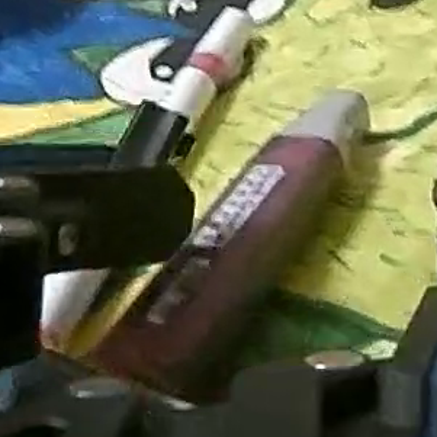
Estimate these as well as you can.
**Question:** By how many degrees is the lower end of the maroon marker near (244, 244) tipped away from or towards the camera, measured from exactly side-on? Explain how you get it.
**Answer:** Ends: lower (136, 399); upper (356, 91)
Axis, upper to lower (right, down, forward): x=-0.45, y=0.57, z=-0.68
Result: 44 deg towards the camera

